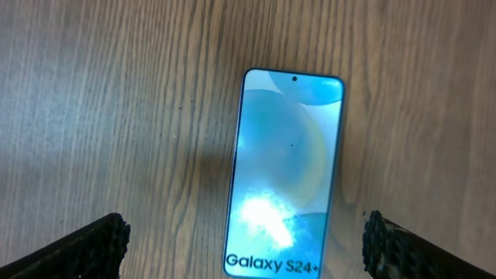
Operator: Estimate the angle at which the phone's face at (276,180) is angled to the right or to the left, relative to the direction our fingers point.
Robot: 1 deg right
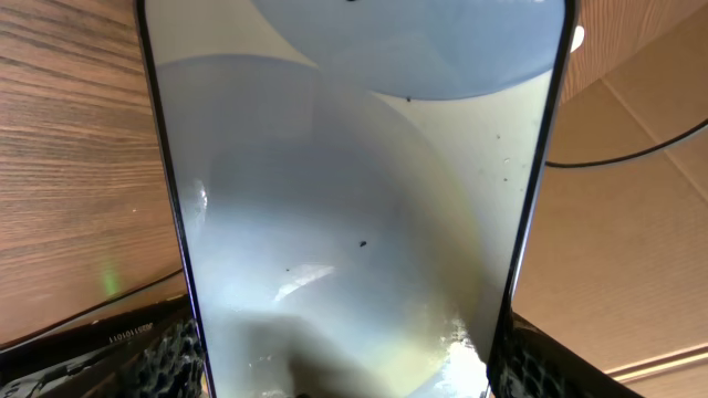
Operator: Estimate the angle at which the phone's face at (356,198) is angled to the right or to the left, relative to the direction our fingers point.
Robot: 1 deg left
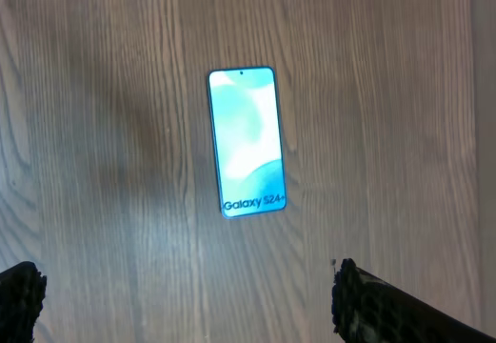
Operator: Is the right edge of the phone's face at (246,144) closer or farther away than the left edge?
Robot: farther away
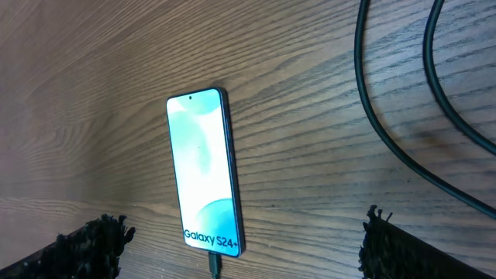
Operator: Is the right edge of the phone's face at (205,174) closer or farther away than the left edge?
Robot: closer
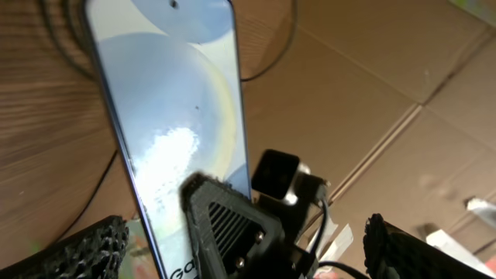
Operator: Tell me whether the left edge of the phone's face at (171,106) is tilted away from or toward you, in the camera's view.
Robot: toward
